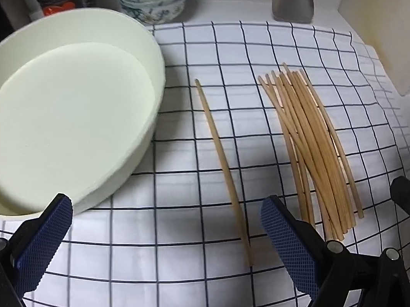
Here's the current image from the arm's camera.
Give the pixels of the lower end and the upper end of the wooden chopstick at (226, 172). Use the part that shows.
(251, 266) and (196, 79)
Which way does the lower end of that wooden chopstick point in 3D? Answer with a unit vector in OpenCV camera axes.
(0.26, 0.90, -0.35)
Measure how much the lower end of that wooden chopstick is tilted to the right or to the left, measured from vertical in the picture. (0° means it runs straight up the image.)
Right by 16 deg
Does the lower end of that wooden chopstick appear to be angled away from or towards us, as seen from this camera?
Towards
